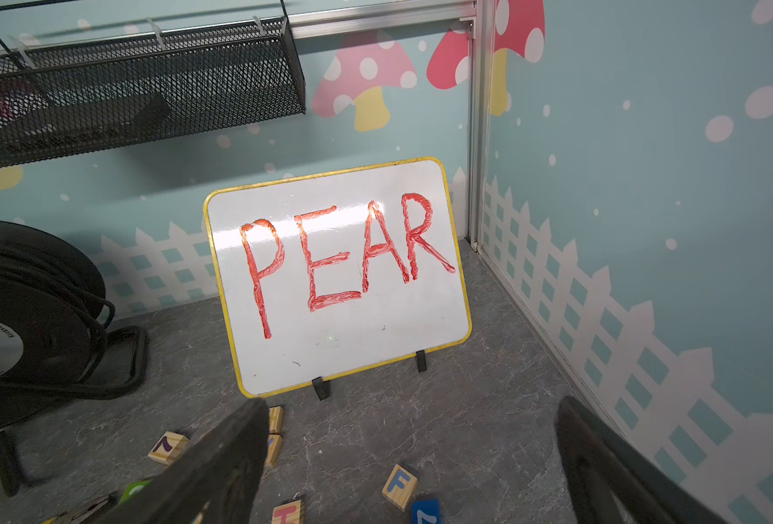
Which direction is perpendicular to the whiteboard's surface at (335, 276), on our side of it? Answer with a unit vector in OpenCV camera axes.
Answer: [0.09, 0.03, -1.00]
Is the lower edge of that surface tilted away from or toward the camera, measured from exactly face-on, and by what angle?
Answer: Away from the camera by 4°.
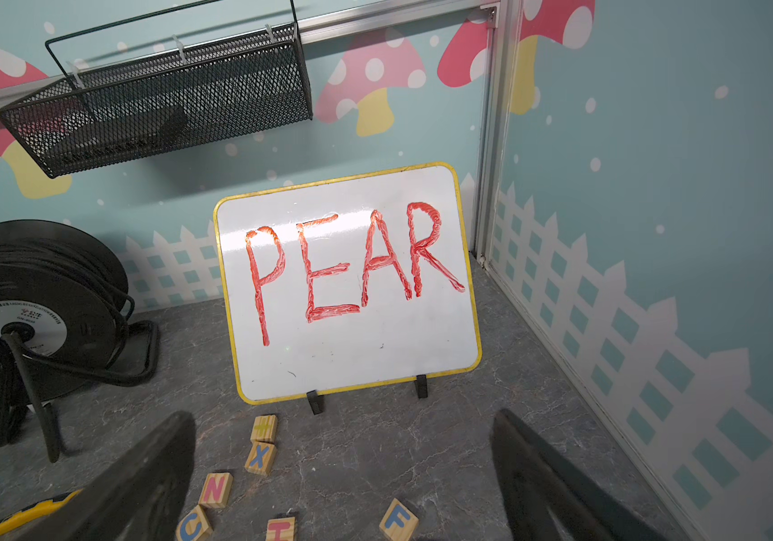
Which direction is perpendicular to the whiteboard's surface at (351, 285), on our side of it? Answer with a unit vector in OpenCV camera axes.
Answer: [0.14, 0.03, -0.99]
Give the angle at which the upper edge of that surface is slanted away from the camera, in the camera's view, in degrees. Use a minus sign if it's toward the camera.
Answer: -5
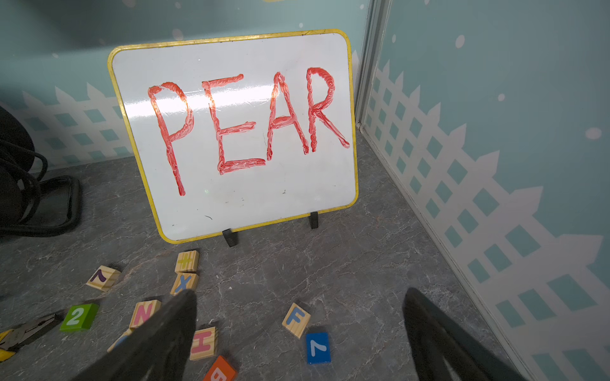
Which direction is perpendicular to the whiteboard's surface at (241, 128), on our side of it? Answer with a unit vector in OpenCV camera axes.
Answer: [0.22, 0.26, -0.94]
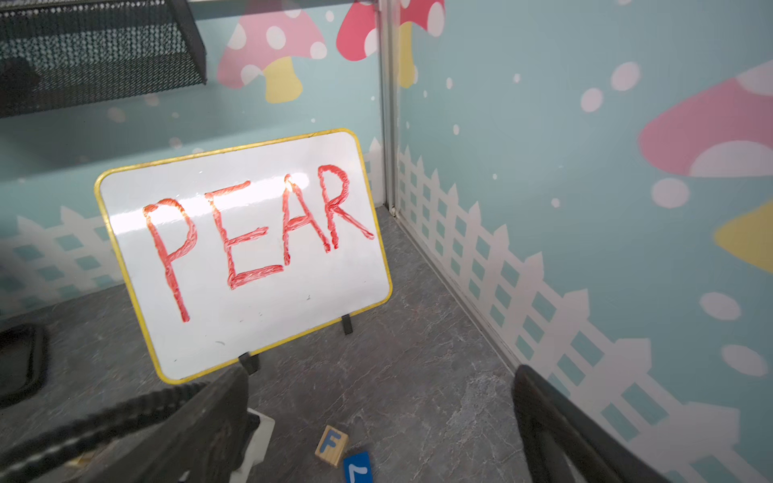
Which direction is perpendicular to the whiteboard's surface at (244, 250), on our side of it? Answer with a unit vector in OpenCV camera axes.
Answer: [0.35, 0.06, -0.94]
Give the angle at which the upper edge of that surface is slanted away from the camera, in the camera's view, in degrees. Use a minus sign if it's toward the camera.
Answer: -5
